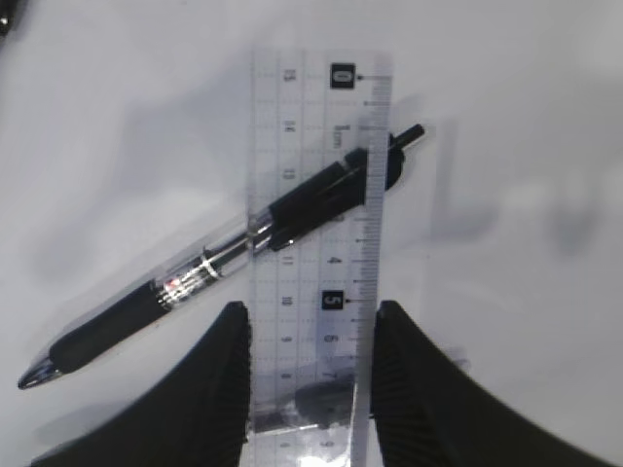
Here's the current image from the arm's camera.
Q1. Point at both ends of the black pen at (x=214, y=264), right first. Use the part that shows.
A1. (x=375, y=164) and (x=18, y=386)

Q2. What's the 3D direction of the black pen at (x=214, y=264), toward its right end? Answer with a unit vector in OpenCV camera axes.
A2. (0.85, -0.52, -0.09)

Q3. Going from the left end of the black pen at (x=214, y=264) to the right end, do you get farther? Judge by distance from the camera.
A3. No.

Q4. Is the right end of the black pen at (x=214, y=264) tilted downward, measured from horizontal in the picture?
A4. No.

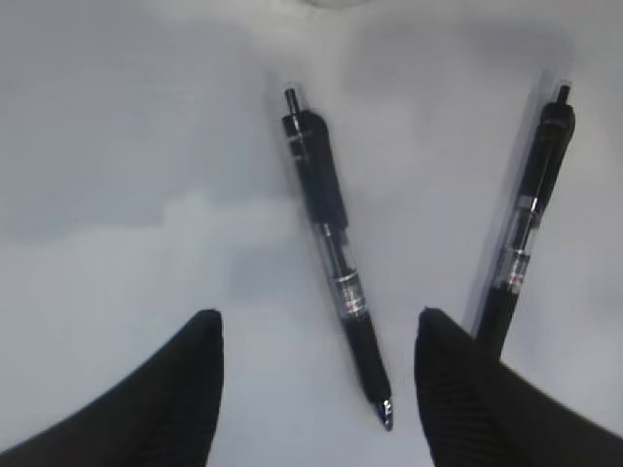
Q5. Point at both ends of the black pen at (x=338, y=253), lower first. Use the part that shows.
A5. (x=385, y=431) and (x=295, y=87)

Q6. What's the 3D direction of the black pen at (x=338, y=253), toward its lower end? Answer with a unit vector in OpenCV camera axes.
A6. (0.25, 0.94, 0.21)

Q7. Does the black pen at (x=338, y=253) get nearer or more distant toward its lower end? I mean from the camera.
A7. More distant.

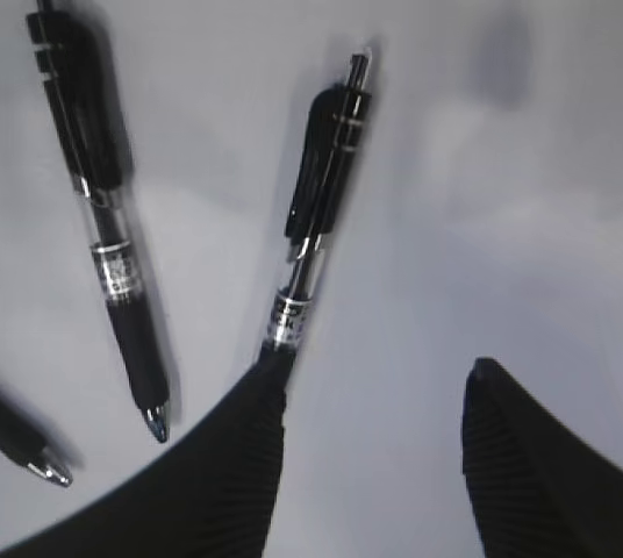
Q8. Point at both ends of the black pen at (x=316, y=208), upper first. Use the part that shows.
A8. (x=356, y=50) and (x=276, y=361)

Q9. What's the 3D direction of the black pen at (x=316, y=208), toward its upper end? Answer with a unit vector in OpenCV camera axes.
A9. (0.24, -0.91, -0.35)

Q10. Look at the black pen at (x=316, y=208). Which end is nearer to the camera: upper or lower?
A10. Upper.

